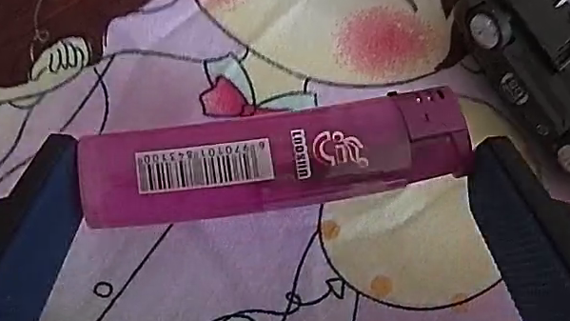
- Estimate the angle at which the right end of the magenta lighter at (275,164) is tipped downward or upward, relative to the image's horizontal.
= 9° up
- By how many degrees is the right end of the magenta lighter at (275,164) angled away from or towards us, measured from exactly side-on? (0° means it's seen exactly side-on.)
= 8° away
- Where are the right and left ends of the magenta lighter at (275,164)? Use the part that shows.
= (468,127) and (80,188)
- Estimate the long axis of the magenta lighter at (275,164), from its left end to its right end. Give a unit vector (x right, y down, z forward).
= x=0.98, y=-0.16, z=0.14
